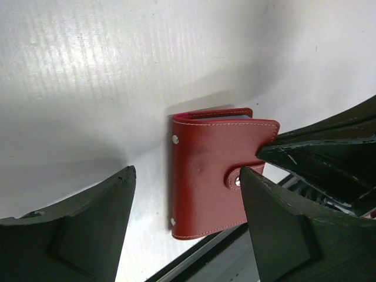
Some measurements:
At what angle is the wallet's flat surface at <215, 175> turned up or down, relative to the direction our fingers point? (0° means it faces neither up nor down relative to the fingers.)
26 degrees up
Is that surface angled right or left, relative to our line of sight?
right
